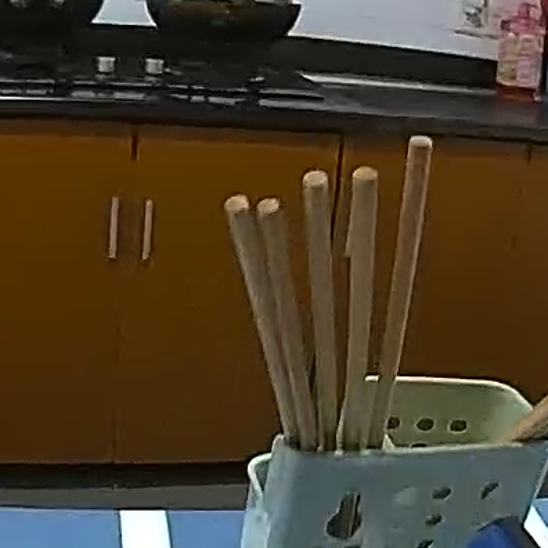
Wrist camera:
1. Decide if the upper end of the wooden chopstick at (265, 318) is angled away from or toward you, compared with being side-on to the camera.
toward
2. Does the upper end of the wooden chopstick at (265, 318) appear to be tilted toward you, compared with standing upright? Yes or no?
yes
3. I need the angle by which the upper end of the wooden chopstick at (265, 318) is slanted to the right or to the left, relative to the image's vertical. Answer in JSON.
{"direction": "left", "degrees": 13}
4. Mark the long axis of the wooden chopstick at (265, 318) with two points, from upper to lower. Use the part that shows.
(236, 195) and (292, 441)
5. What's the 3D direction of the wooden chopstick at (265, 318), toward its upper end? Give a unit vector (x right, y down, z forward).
[-0.16, -0.76, -0.63]
